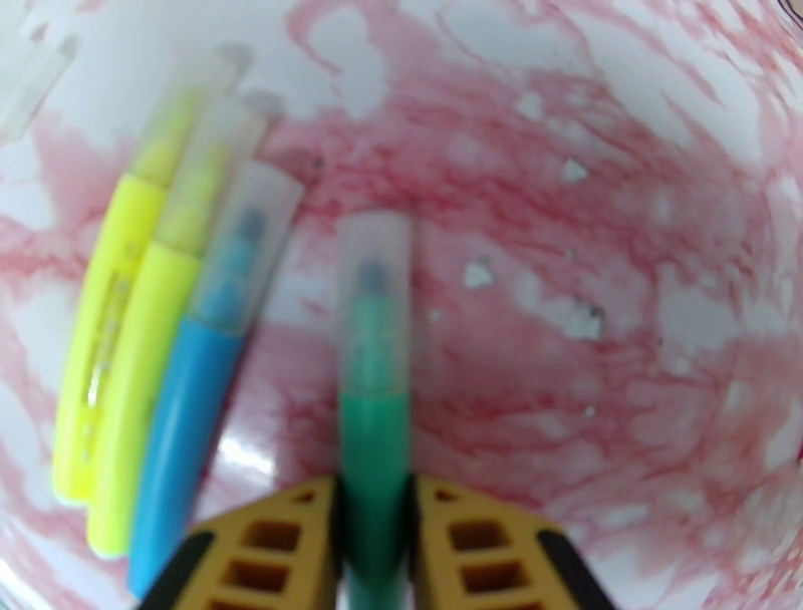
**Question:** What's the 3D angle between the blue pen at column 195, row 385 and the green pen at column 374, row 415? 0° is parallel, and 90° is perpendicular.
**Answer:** 23 degrees

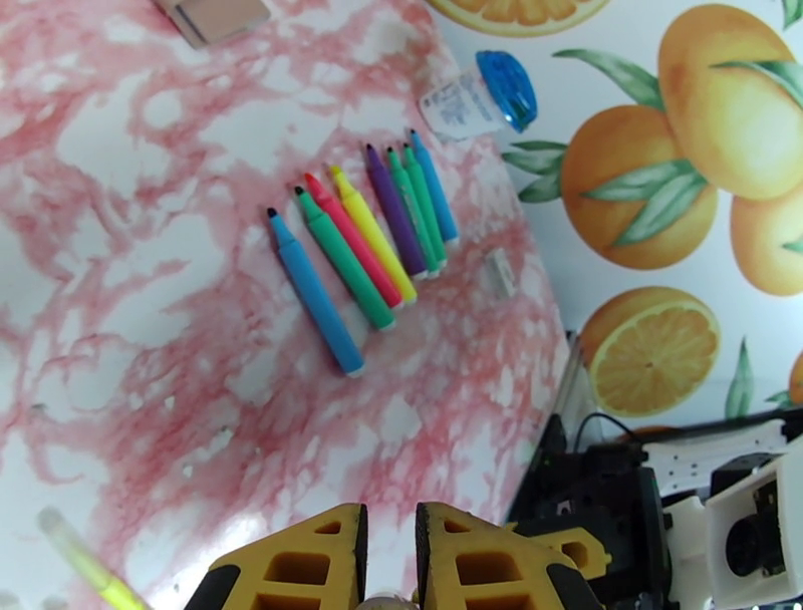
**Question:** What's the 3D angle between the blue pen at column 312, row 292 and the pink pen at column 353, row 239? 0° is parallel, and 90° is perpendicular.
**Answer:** 12 degrees

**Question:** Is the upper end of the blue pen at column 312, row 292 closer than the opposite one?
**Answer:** yes

